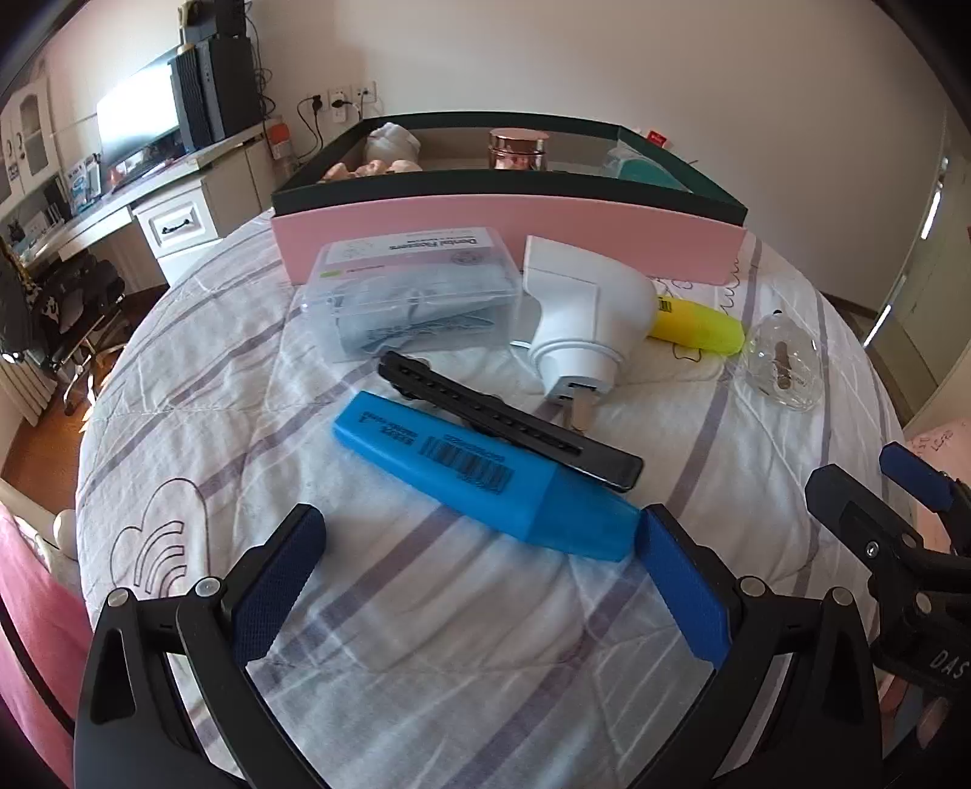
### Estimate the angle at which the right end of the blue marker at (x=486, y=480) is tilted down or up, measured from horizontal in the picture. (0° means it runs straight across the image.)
24° down

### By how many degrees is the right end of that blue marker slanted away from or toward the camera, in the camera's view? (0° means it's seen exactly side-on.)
14° toward

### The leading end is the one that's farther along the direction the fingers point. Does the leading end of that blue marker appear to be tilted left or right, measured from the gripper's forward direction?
left

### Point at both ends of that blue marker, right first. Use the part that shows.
(x=635, y=542) and (x=340, y=410)

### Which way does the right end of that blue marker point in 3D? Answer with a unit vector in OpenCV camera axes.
(0.89, 0.35, -0.28)

